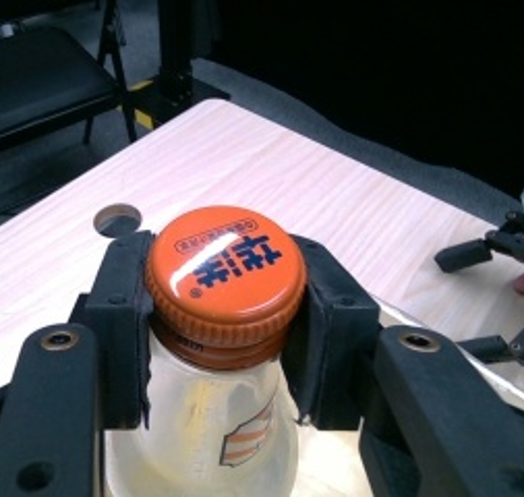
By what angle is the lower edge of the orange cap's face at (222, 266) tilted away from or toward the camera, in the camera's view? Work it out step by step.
Normal (right, down, forward): [0.12, -0.70, -0.70]
Result: 43 degrees toward the camera
